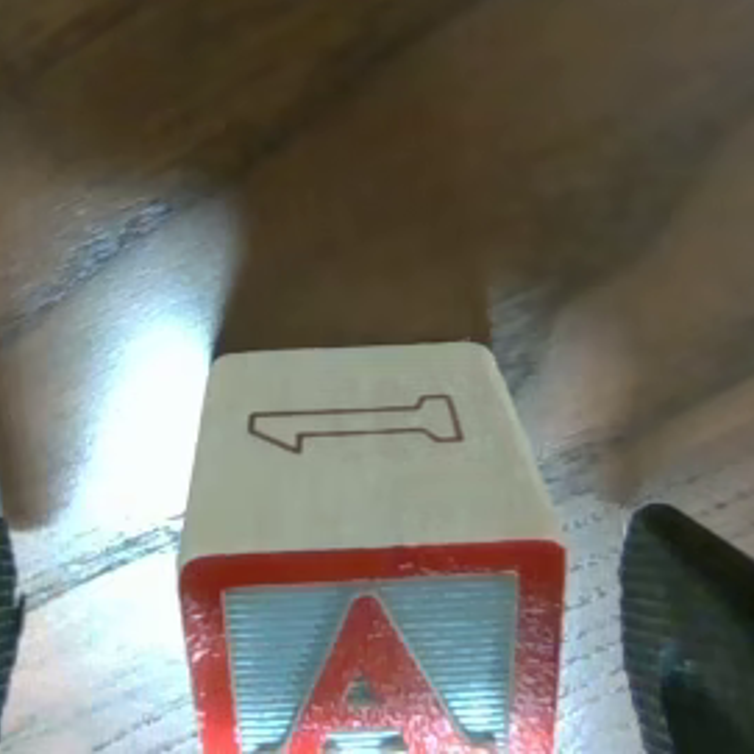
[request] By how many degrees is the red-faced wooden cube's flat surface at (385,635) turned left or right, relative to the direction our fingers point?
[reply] Right by 2°.
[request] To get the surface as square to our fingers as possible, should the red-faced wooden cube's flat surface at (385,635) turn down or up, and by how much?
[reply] Turn it down by 5°.
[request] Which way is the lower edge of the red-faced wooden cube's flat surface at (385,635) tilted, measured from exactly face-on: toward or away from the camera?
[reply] Away.
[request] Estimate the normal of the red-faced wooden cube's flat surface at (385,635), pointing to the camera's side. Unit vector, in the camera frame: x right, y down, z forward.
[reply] [0.10, 0.47, -0.88]
